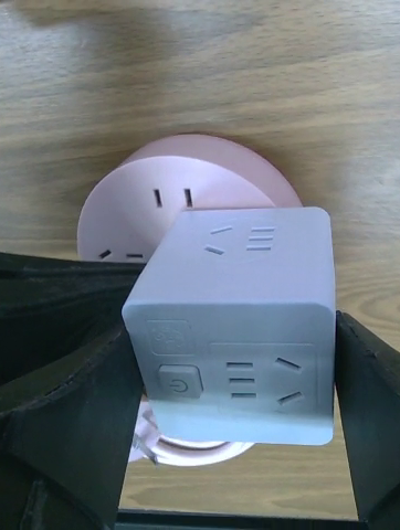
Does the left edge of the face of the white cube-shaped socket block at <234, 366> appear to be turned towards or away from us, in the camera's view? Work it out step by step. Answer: Normal (right, down, forward): x=-0.21, y=0.49, z=-0.85
Result: Away from us.
